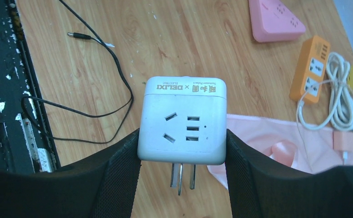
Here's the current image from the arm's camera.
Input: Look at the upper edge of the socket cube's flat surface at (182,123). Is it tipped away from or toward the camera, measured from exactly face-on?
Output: Away from the camera
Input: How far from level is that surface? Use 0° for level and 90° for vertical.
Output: 20°
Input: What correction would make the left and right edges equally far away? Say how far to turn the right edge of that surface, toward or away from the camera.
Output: Turn it 6° away from the camera
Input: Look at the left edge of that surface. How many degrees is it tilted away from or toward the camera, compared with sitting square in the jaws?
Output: 3° away from the camera
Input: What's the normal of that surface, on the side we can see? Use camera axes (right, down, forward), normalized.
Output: [-0.13, -0.21, -0.97]
